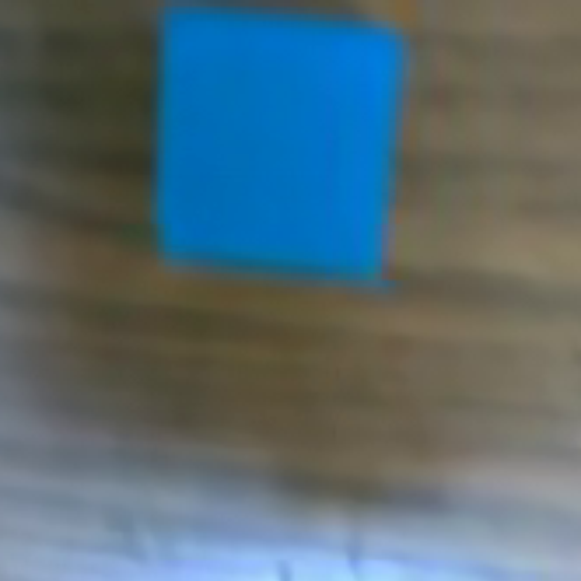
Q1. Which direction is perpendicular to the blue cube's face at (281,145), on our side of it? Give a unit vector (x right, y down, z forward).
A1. x=-0.05, y=0.03, z=-1.00

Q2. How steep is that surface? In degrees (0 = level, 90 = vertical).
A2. 3°

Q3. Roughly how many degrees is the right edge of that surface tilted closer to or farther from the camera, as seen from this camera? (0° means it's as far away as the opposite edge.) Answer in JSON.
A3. {"direction": "closer", "degrees": 3}

